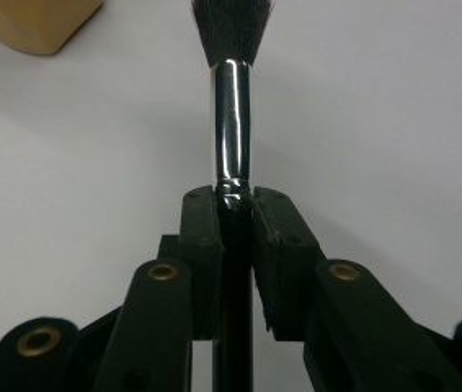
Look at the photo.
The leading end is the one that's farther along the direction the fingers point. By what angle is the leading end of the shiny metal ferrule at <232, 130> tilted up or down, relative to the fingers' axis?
up by 69°
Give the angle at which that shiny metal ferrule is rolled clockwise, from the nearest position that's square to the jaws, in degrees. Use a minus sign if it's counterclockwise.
-2
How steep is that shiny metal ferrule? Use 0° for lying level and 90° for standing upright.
15°
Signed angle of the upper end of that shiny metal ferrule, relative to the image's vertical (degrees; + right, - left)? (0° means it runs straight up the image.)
-2
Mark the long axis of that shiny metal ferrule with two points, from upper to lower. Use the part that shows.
<229, 59> and <234, 197>
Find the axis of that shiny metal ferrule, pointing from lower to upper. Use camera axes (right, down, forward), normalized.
[-0.04, -1.00, 0.05]
